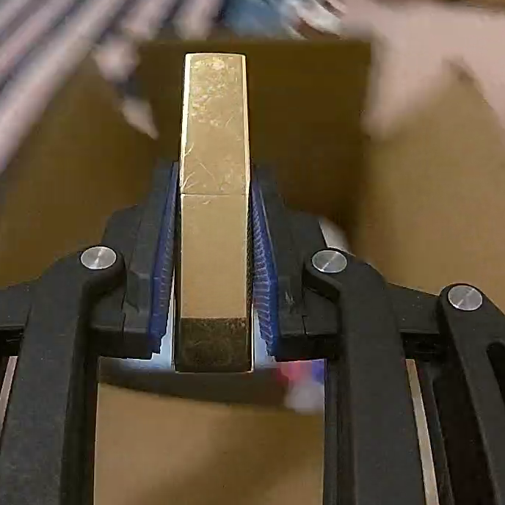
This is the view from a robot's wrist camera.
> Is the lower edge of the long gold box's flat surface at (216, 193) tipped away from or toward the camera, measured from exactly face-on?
toward
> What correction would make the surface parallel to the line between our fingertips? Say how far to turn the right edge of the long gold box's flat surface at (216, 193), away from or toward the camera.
turn it away from the camera by 1°
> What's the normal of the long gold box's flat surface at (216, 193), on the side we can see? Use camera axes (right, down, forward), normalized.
(0.08, -0.13, -0.99)
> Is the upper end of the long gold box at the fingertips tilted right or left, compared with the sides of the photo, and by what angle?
right by 1°
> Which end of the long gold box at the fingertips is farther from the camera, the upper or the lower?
upper
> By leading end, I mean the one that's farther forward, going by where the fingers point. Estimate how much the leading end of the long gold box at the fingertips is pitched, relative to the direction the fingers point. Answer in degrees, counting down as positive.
-43
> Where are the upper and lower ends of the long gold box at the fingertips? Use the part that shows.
(216, 53) and (212, 372)
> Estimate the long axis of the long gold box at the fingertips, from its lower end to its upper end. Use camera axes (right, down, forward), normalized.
(-0.02, -0.99, 0.14)
